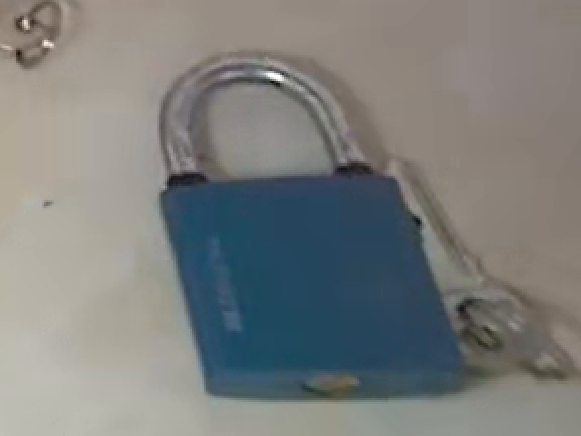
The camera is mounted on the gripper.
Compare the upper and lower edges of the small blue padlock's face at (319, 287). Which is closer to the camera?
Lower.
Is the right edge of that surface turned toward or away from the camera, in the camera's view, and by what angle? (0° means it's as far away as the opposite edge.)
Away by 4 degrees.
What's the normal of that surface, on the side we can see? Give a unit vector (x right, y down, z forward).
x=0.05, y=-0.41, z=-0.91
